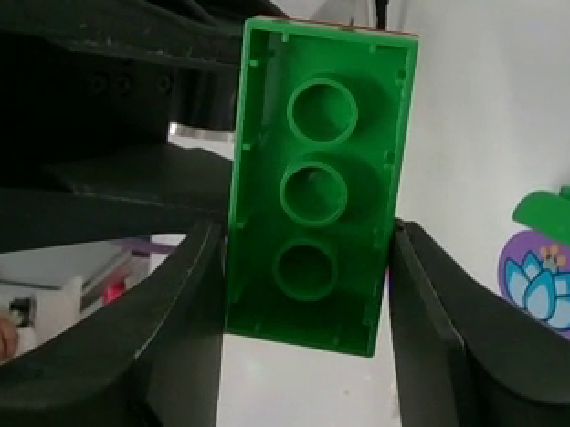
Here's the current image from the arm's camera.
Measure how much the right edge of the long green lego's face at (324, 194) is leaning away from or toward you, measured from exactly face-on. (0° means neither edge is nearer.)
toward me by 7°
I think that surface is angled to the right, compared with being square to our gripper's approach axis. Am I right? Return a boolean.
false
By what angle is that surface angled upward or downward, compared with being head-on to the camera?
downward by 14°
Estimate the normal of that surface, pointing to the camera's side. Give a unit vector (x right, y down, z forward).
x=-0.18, y=0.26, z=-0.95
